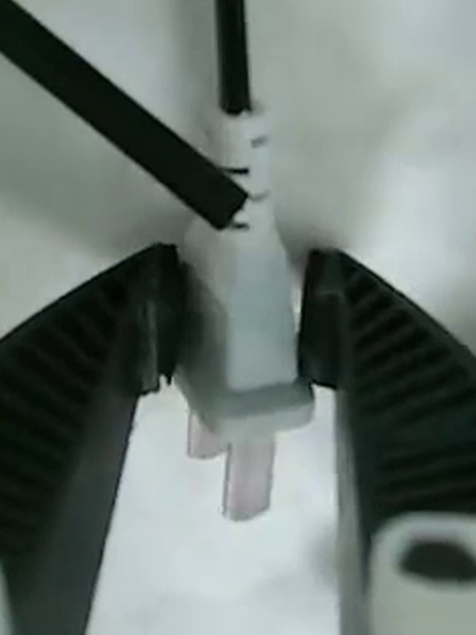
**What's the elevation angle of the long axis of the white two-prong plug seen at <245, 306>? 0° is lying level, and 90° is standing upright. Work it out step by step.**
Ends: upper <250, 111>; lower <240, 519>
Axis, lower to upper (right, down, forward): [0.02, -0.94, -0.34]
Up: [-0.03, 0.69, -0.72]
Result: 24 degrees

